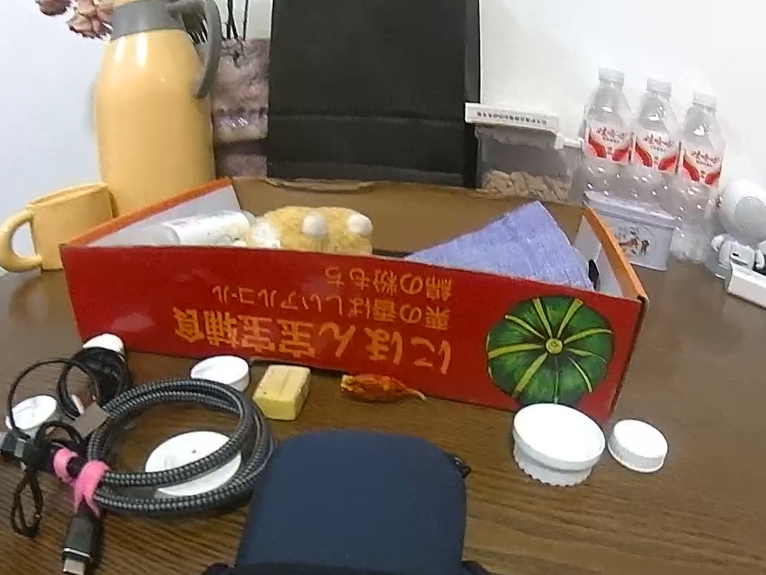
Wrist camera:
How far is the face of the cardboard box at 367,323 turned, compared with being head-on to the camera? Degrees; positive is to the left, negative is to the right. 18
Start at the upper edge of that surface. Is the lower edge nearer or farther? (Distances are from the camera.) farther
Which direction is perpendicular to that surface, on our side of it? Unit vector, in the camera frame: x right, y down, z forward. (-0.25, 0.37, -0.89)
